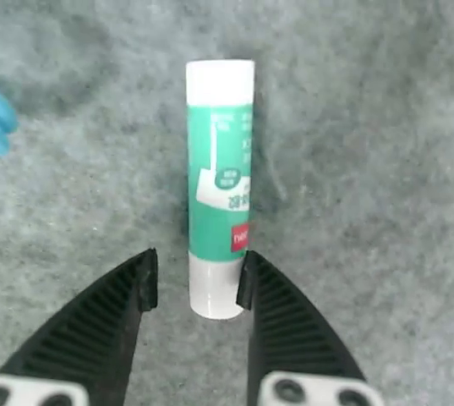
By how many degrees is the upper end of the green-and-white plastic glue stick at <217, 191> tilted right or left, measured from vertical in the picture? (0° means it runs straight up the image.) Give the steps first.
Ends: upper <221, 60>; lower <214, 319>
Result: Right by 2 degrees.
